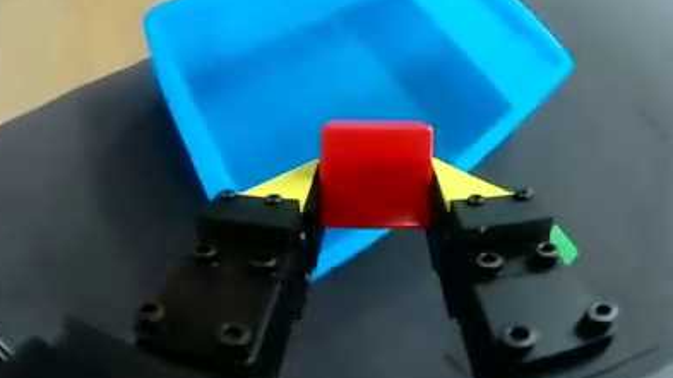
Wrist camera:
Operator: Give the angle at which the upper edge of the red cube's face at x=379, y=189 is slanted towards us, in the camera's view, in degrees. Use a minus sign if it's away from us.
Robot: 16
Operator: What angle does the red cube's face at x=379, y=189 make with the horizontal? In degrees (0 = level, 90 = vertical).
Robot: 32 degrees
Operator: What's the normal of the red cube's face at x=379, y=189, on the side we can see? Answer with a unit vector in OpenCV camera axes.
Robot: x=-0.15, y=0.27, z=-0.95
